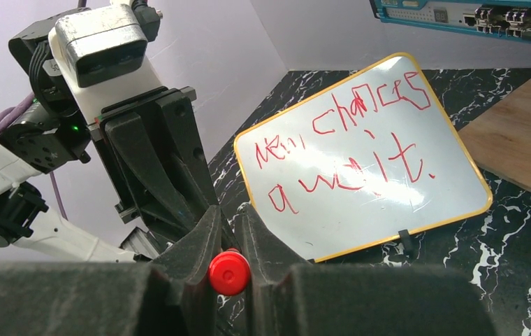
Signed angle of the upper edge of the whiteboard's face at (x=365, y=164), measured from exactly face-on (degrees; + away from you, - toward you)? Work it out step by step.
Normal (right, down, forward): x=-0.38, y=-0.15, z=-0.91
Result: 9
